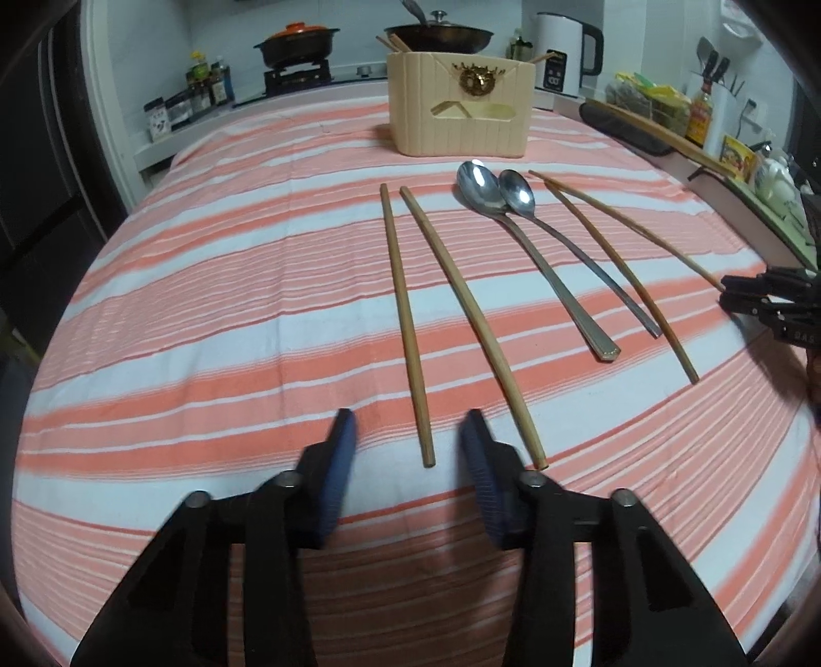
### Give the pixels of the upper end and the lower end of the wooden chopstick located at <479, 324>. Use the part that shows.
<402, 186> and <544, 468>

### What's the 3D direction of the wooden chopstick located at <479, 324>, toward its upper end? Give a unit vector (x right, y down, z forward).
x=-0.25, y=-0.75, z=0.61

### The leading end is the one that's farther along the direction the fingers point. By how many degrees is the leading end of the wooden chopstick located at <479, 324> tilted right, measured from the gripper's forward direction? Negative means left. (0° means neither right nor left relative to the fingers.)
-17

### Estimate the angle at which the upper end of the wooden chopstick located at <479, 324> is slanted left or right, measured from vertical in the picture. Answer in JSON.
{"direction": "left", "degrees": 27}

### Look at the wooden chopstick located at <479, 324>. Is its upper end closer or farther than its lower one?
farther

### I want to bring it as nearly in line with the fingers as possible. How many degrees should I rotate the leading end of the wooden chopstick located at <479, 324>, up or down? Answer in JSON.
{"turn": "down", "degrees": 36}

